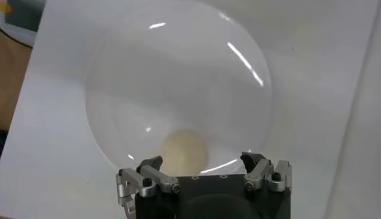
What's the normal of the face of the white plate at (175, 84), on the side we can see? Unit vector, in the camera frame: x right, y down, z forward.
(0.12, 0.02, -0.99)
